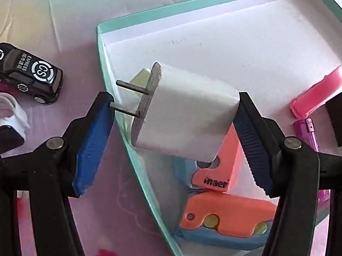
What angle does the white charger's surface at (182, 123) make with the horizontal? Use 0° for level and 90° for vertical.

50 deg

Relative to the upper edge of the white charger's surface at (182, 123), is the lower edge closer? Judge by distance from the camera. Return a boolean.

false

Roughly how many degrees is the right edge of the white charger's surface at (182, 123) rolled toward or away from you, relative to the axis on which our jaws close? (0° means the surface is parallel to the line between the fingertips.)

2 deg away

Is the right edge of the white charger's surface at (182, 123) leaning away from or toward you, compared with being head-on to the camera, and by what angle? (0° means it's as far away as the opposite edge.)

6 deg away

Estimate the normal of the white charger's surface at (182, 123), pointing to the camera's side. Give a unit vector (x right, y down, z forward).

[0.04, 0.53, -0.85]

